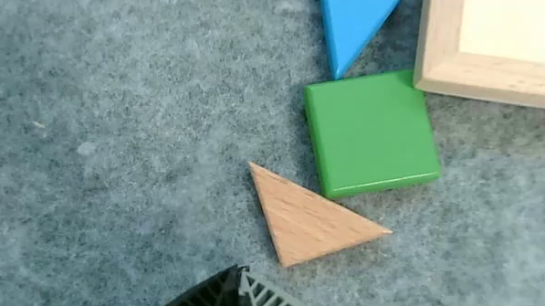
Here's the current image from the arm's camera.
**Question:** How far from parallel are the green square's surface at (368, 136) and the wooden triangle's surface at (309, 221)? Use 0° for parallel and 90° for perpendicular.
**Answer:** 3 degrees

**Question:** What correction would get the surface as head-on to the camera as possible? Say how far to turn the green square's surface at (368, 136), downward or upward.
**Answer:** turn it 16 degrees downward

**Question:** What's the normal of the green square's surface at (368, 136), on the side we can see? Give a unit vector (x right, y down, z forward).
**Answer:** (0.02, -0.24, -0.97)

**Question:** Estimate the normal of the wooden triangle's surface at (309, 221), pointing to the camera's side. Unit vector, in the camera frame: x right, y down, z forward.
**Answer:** (-0.02, -0.22, -0.98)

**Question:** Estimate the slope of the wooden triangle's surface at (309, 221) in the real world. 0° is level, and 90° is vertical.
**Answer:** 1 degree

